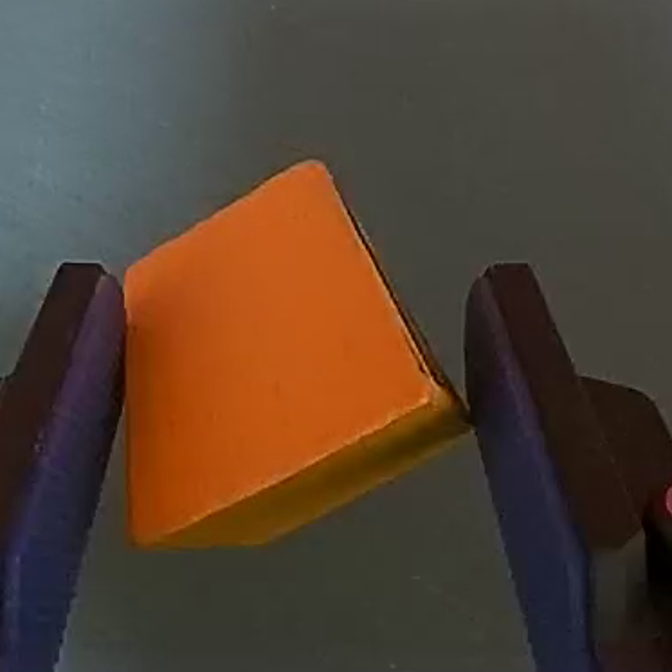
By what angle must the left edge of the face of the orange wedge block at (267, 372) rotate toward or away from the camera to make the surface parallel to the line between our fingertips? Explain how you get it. Normal (right, down, forward): x=-0.48, y=-0.53, z=-0.70
Line between the fingertips: x=1.00, y=0.00, z=0.05
Result: Turn it toward the camera by 31 degrees.
